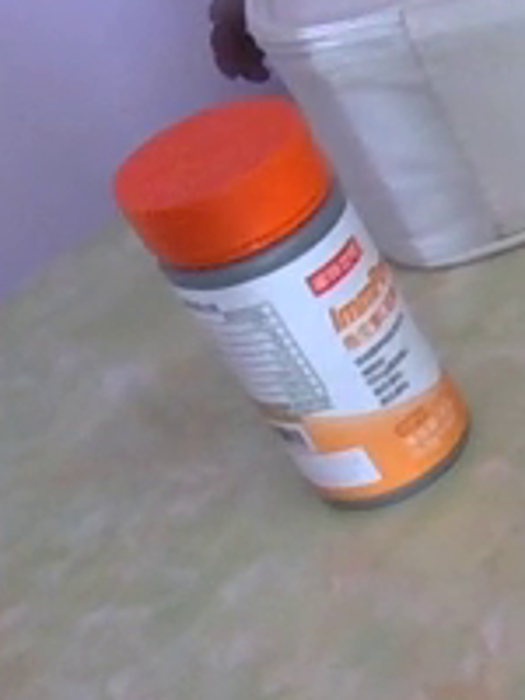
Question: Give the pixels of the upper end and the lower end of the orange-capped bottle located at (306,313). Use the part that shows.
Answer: (184,120) and (417,489)

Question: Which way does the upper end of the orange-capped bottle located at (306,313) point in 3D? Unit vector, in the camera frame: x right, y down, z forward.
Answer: x=-0.47, y=-0.77, z=-0.43

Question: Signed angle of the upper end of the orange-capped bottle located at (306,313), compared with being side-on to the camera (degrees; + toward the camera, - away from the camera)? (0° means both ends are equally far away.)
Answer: 26

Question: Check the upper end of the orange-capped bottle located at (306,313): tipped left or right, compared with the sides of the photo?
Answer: Left.

